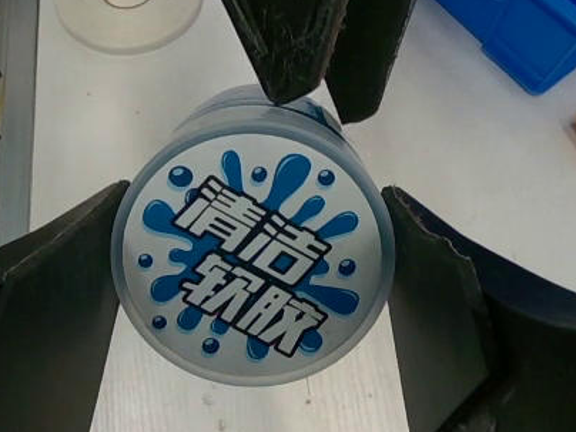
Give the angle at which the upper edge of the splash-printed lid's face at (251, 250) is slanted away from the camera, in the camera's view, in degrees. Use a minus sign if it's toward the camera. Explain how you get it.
Normal (right, down, forward): [0.02, 0.34, -0.94]
Result: -23
